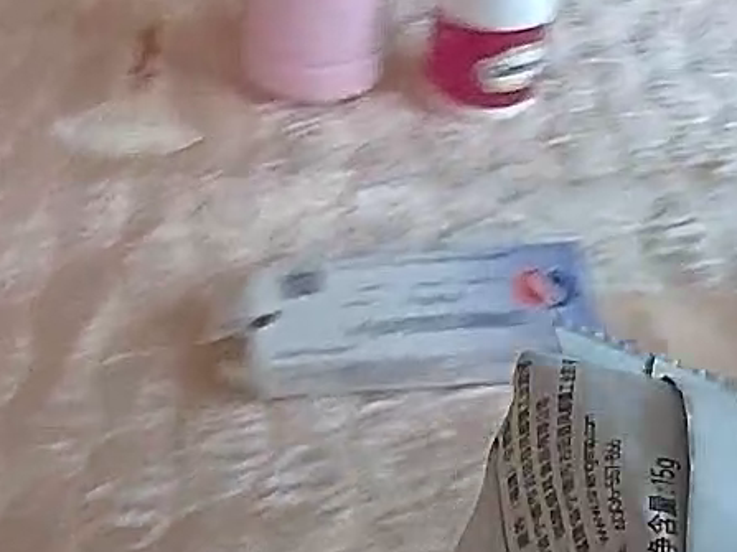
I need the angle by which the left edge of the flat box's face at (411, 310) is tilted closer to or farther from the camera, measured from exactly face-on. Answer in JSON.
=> {"direction": "closer", "degrees": 5}
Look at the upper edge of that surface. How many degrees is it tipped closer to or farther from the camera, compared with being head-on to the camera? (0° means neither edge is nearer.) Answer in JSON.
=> {"direction": "farther", "degrees": 43}
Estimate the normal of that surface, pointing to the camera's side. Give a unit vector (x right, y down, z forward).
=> x=0.03, y=-0.70, z=-0.71
